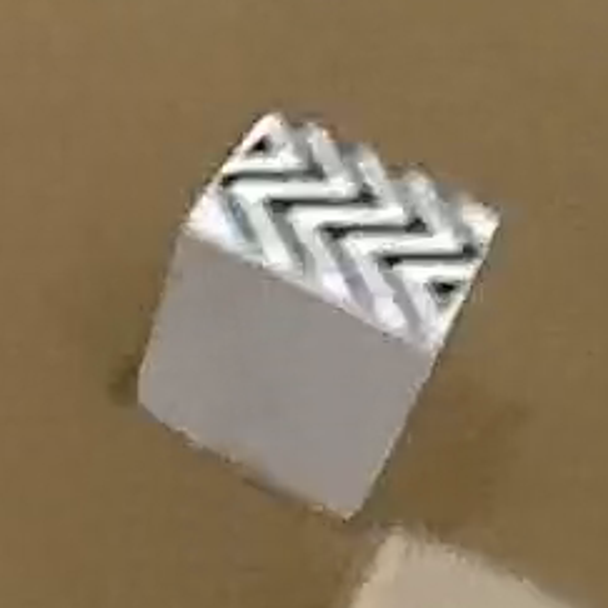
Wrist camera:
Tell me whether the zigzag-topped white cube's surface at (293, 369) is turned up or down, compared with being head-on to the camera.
Down.
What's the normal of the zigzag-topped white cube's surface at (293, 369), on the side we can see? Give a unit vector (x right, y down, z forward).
x=-0.29, y=0.55, z=-0.78
